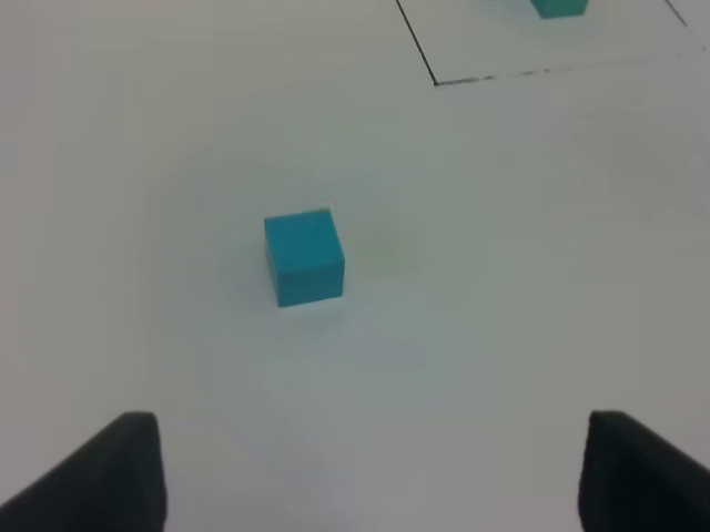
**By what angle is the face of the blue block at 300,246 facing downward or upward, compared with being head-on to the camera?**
36 degrees up

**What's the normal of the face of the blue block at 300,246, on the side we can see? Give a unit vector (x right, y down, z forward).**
[0.03, -0.56, -0.83]

